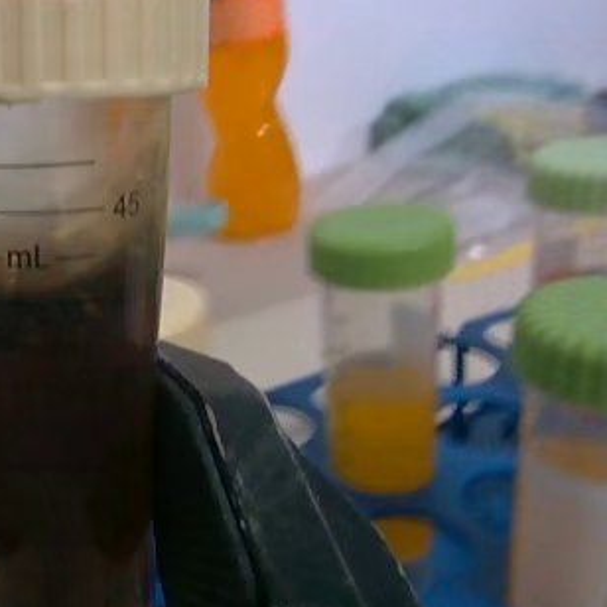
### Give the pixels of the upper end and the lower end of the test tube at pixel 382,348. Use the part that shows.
379,204 and 384,494

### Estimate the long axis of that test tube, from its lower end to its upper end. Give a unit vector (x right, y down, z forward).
(-0.05, -0.90, -0.43)

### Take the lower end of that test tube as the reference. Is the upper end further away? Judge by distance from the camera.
nope

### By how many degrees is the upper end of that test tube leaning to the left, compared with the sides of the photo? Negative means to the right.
1

